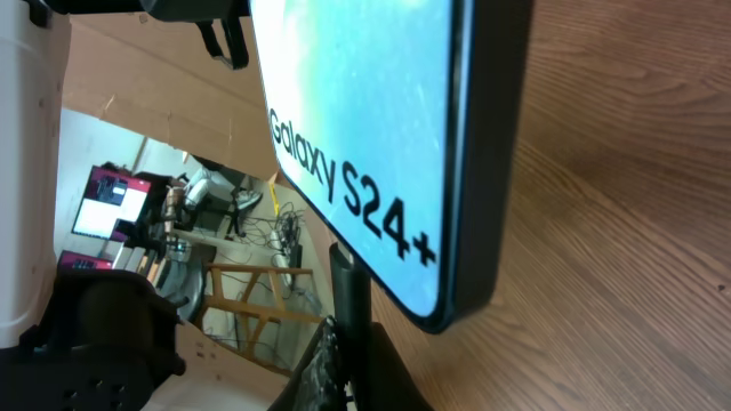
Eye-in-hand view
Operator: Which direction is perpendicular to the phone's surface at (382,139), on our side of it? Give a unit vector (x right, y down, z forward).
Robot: (-0.88, 0.23, -0.43)
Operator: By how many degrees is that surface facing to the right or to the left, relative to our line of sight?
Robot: left by 60°
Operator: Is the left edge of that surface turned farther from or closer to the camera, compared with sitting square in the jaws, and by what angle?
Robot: farther by 61°
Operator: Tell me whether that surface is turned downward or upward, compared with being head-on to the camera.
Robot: down
